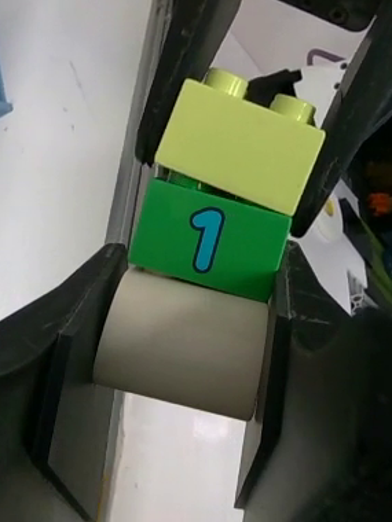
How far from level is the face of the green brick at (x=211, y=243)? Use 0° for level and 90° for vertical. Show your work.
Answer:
Normal (right, down, forward): (-0.09, 0.21, -0.97)
Up: (0.81, -0.24, -0.54)
Result: 66°
